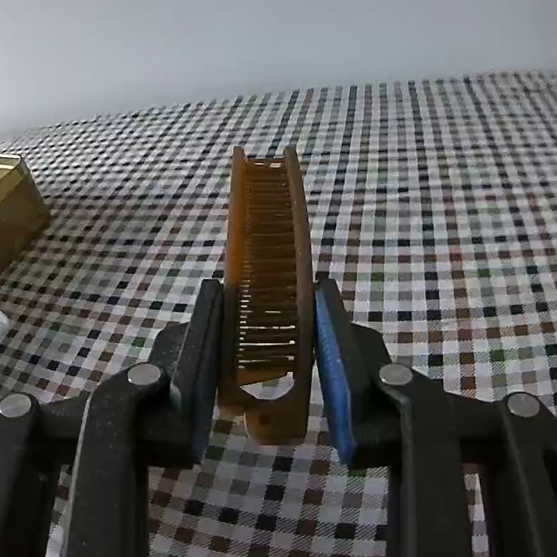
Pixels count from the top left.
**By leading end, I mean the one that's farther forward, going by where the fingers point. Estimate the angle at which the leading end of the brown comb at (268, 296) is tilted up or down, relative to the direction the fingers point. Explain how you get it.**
Ends: upper (273, 146); lower (262, 444)
Axis, lower to upper (right, down, forward): x=0.02, y=-0.88, z=0.48
Fingers: x=-0.03, y=-0.47, z=0.88
Result: Up by 33 degrees

